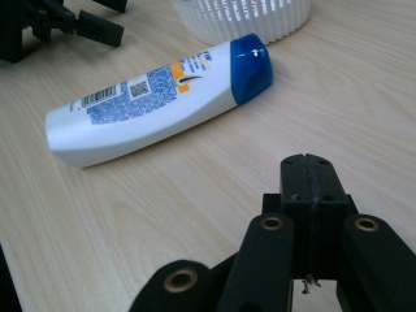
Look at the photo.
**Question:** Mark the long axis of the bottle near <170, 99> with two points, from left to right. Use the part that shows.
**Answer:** <50, 150> and <270, 57>

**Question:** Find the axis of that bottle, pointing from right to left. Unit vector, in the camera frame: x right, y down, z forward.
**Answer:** x=-0.90, y=0.42, z=0.08

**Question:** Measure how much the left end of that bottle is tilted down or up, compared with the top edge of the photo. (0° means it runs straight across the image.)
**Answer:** 23 deg down

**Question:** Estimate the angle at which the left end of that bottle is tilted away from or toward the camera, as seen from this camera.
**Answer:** 7 deg away

